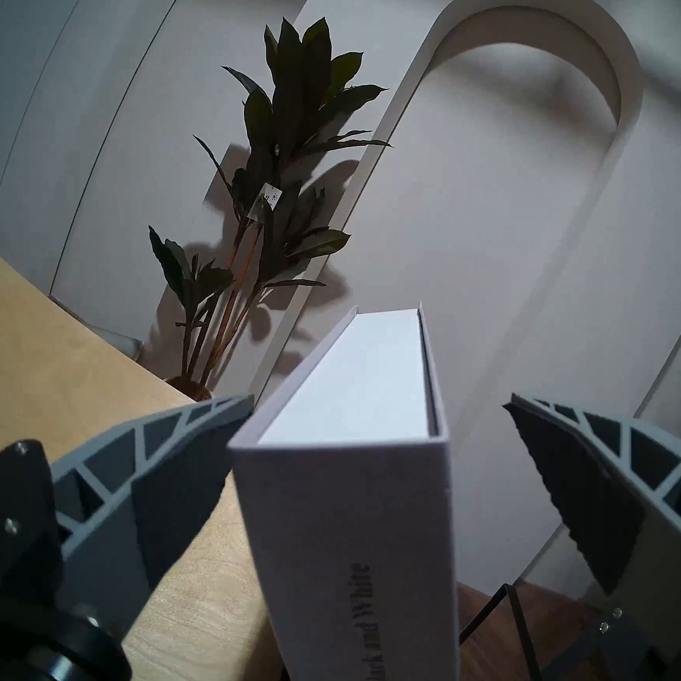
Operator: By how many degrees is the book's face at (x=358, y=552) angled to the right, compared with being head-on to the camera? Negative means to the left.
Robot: -8
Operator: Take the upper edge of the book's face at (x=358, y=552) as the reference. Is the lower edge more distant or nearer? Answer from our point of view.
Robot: more distant
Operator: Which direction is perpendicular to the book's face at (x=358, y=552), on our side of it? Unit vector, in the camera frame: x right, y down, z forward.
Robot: x=-0.16, y=0.23, z=-0.96
